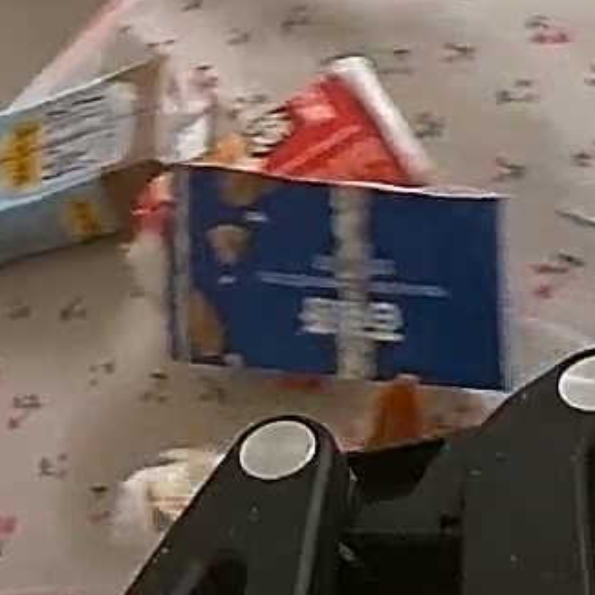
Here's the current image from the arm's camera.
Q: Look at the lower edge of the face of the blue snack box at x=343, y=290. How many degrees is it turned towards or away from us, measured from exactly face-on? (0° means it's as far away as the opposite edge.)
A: 1 degree towards us
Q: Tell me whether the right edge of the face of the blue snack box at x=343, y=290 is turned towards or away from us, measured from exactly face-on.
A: Towards us
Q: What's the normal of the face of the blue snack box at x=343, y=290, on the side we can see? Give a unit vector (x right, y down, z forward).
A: (-0.18, -0.01, -0.98)
